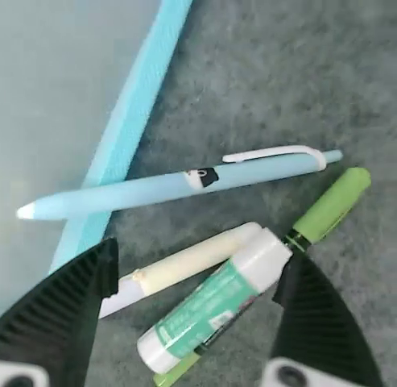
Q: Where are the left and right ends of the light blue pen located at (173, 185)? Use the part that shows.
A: (16, 217) and (341, 150)
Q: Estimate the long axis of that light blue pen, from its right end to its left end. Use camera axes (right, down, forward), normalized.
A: x=-0.93, y=0.20, z=-0.31
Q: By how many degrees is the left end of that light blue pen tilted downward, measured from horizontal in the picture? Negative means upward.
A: 12
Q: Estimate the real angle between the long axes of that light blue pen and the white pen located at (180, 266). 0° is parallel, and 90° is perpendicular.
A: 17°
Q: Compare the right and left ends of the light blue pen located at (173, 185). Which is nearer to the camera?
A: left
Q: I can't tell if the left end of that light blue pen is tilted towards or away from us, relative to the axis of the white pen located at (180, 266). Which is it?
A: towards
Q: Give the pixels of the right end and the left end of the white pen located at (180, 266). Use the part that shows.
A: (264, 224) and (95, 308)
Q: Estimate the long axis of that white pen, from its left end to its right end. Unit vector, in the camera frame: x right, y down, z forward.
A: x=0.88, y=-0.44, z=0.15
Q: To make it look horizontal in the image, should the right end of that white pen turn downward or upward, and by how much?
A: turn it down by 26°
